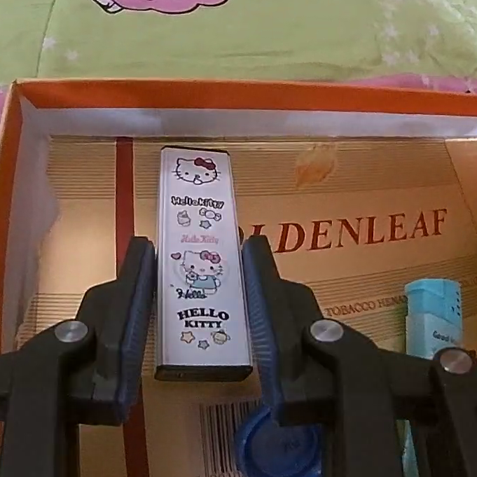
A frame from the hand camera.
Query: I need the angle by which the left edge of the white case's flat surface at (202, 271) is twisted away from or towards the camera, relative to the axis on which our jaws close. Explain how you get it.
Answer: Normal (right, down, forward): [0.23, -0.48, -0.85]
Line between the fingertips: [0.99, -0.01, 0.10]
Result: 8° towards the camera
